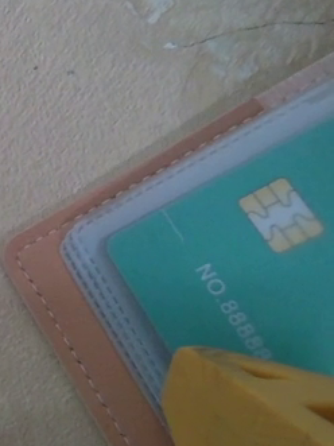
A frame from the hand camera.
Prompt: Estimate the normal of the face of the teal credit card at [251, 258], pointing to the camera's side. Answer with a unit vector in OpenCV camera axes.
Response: (0.11, -0.09, -0.99)

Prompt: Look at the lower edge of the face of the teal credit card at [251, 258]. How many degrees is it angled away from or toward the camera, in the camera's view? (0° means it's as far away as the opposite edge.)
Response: 2 deg toward.

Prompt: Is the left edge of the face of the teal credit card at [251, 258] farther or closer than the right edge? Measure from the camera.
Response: Closer.

